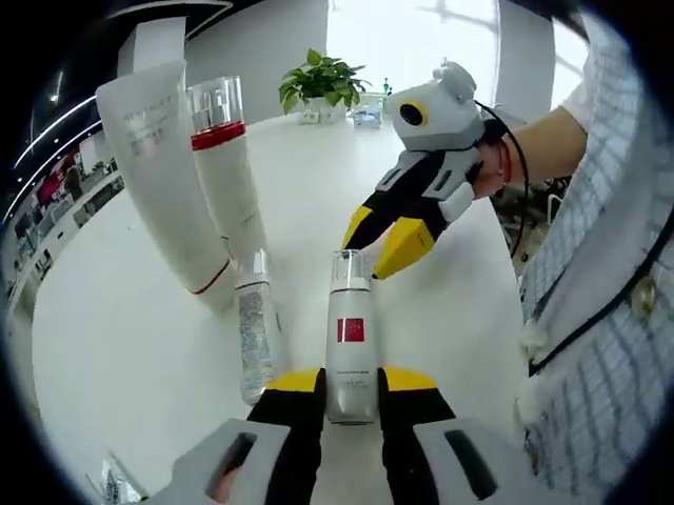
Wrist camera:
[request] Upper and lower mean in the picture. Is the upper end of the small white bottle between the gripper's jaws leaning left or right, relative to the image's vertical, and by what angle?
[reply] 1 deg left
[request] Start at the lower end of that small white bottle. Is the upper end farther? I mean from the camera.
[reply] yes
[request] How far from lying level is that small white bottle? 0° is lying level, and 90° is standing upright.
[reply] 1 deg
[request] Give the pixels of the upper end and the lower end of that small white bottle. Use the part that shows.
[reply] <349, 249> and <353, 423>
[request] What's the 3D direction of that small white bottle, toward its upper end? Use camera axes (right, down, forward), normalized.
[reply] [0.03, -0.65, 0.76]
